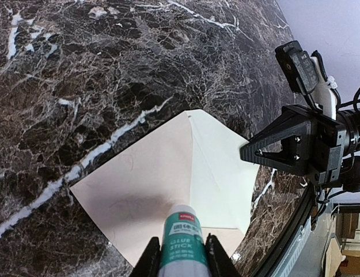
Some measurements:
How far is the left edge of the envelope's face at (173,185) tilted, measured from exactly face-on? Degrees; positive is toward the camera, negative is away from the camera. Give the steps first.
Normal (right, down, forward): x=0.61, y=-0.13, z=-0.78
Result: 36
